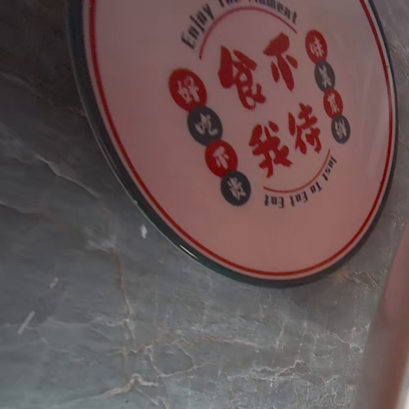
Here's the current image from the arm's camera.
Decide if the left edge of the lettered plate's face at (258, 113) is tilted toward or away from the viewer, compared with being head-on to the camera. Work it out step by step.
Normal (right, down, forward): [0.36, -0.04, -0.93]
Result: toward

